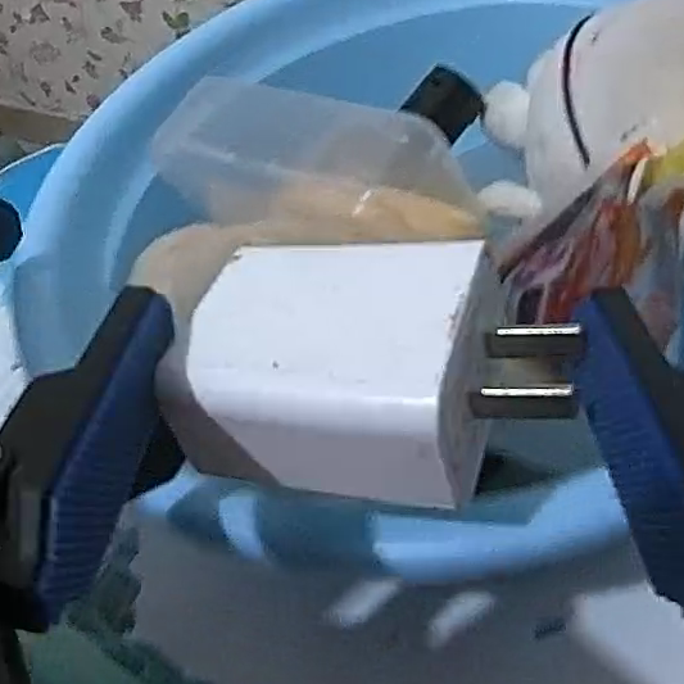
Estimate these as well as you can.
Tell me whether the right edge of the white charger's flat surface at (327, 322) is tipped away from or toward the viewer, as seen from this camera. Toward
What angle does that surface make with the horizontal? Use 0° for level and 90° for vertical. 4 degrees
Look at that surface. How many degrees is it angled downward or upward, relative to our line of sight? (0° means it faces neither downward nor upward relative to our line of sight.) 37 degrees up
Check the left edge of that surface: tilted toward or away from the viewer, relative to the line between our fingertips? Away
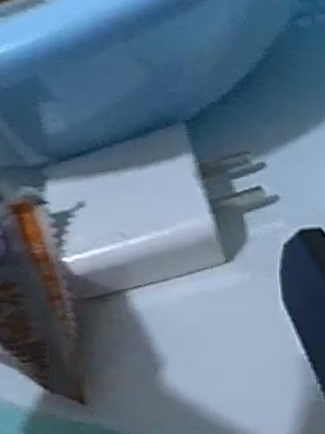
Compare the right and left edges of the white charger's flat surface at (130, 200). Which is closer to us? Right
